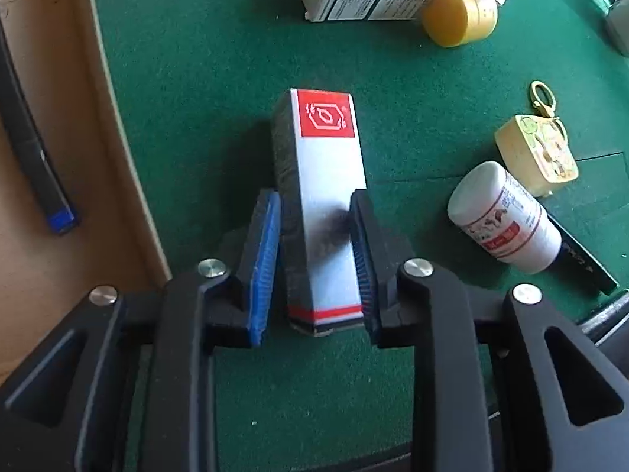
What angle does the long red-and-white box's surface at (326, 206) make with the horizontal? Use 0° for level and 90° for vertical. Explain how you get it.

Normal (right, down, forward): (0.32, -0.12, -0.94)
Up: (0.28, -0.10, -0.95)
Result: 2 deg

